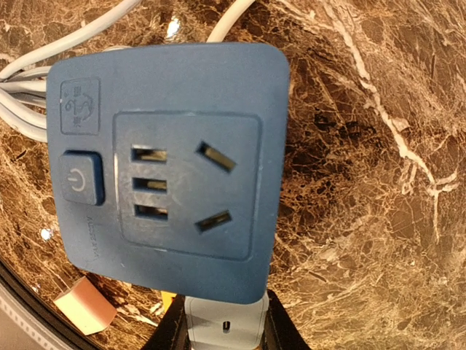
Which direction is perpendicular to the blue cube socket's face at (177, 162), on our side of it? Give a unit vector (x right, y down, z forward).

[-0.10, 0.24, -0.97]

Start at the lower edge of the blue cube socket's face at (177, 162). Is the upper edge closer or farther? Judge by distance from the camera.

closer

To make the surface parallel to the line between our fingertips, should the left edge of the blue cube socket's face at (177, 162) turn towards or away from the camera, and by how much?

turn it 7° towards the camera

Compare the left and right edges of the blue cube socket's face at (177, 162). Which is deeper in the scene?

left

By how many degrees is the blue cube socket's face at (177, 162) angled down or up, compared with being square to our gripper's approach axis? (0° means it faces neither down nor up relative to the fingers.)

12° up

